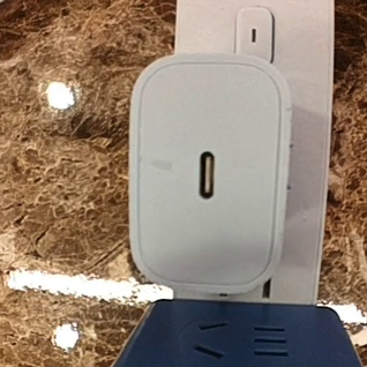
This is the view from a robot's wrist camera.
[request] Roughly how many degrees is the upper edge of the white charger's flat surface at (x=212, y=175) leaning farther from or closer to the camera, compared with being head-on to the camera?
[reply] 5 degrees closer to the camera
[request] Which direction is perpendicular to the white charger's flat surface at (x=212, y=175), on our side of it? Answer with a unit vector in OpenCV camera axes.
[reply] [-0.14, 0.10, -0.99]
